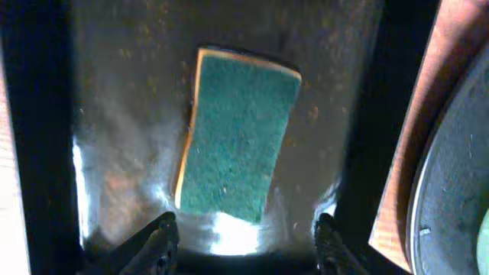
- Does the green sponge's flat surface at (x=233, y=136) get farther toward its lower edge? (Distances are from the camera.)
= yes
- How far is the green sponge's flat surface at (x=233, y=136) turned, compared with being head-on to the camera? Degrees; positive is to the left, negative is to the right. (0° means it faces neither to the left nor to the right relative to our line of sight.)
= -1
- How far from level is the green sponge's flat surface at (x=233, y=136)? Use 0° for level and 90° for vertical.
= 1 deg
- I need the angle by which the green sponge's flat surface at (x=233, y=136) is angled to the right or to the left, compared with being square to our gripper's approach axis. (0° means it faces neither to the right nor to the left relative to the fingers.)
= 4 deg right
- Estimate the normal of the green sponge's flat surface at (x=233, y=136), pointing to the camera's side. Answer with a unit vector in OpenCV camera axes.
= [0.06, 0.28, -0.96]
